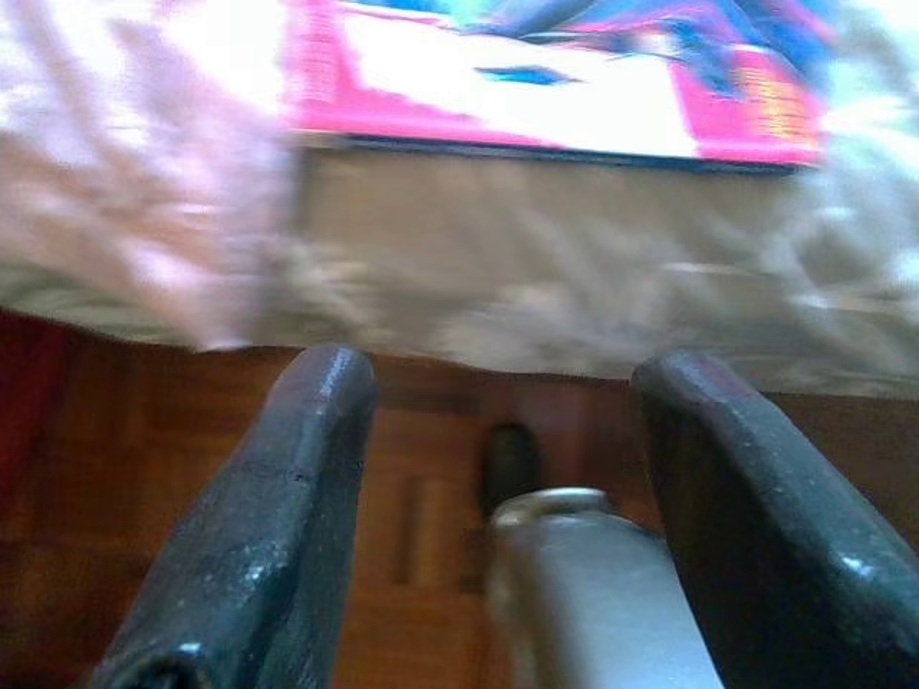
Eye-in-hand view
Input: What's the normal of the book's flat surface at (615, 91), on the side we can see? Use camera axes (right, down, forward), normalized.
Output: (0.03, 0.04, -1.00)
